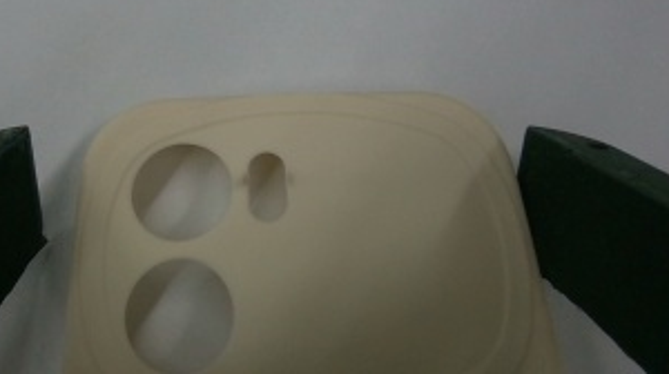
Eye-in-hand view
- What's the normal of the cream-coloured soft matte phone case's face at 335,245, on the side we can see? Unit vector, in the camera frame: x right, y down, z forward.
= (0.19, -0.23, -0.96)
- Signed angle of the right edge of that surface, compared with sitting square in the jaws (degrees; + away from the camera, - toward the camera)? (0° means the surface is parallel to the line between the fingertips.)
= 0
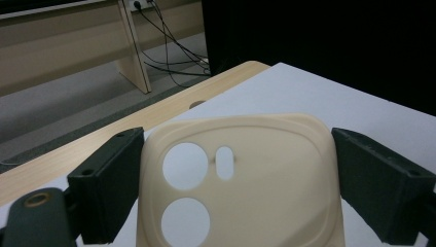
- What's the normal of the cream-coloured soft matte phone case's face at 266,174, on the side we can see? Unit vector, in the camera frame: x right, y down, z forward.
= (-0.04, -0.08, -1.00)
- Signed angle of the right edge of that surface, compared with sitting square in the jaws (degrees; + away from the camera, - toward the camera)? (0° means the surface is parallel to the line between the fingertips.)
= -2
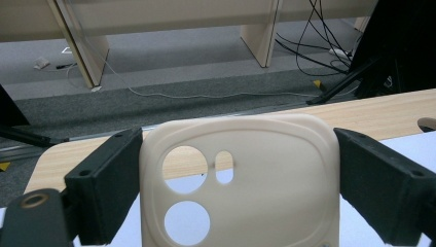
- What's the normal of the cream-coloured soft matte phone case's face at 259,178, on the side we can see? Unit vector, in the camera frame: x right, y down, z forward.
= (0.01, 0.03, -1.00)
